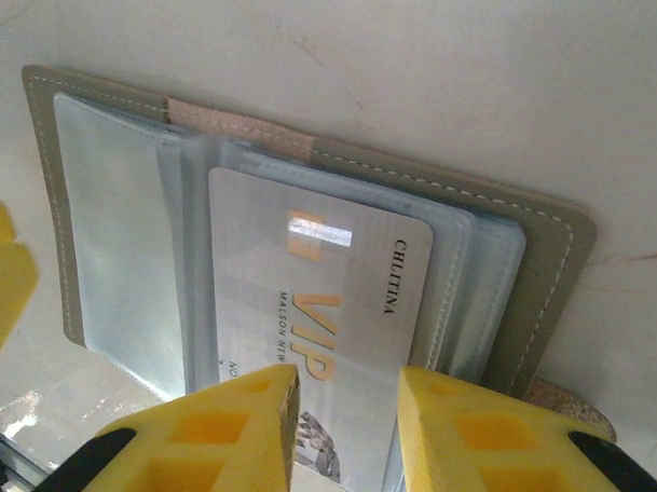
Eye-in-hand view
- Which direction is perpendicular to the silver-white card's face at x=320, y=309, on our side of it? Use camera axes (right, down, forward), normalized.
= [-0.44, 0.37, -0.82]
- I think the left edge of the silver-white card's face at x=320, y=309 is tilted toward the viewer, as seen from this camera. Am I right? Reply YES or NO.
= NO
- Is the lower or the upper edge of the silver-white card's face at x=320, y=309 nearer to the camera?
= Upper
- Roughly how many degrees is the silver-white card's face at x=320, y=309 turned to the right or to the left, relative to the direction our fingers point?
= 24 deg left
